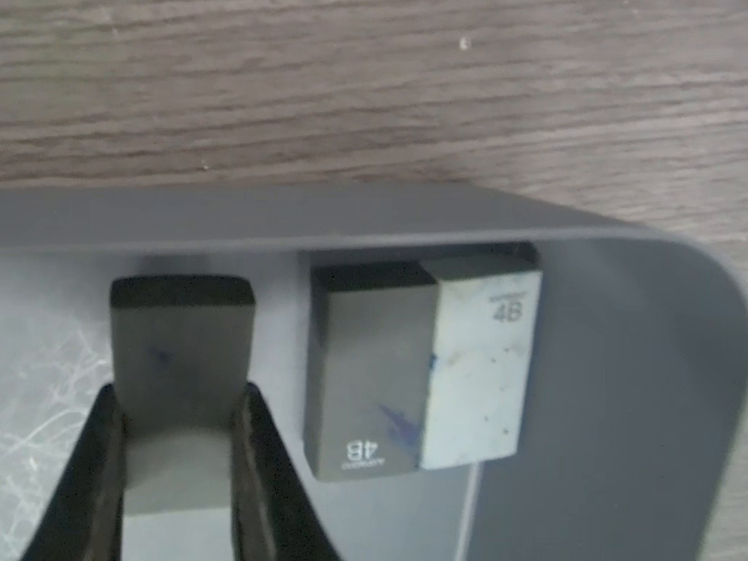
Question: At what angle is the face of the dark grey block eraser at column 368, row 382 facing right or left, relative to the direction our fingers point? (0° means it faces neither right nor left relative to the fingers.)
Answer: right by 5°

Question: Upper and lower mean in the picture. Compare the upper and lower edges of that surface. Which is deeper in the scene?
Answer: the lower edge

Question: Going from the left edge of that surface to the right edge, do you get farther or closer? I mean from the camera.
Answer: farther

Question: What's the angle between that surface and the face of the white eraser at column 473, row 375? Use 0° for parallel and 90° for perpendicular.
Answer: 1°

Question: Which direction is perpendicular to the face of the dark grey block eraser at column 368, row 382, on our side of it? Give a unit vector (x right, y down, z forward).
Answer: [0.40, 0.45, -0.80]

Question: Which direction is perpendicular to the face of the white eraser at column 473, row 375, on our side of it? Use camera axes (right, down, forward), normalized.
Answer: [0.39, 0.46, -0.80]

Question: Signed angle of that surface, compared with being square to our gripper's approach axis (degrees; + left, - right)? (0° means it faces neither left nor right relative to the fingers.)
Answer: -5

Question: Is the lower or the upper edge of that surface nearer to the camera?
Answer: the upper edge

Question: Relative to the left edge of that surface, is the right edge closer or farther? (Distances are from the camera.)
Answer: farther

